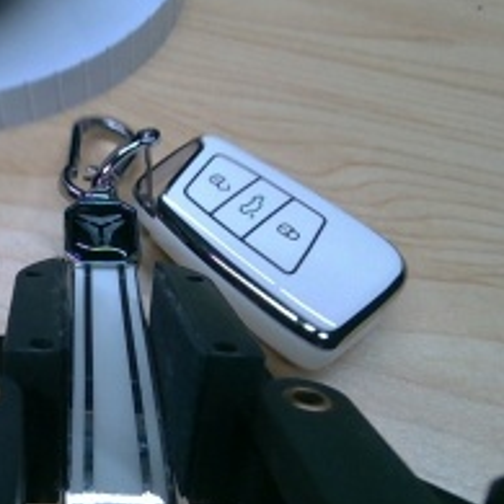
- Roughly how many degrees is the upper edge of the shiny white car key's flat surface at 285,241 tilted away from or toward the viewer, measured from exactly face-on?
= Away from the viewer by 34 degrees
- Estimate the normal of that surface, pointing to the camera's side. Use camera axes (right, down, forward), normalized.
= (0.13, -0.54, -0.83)
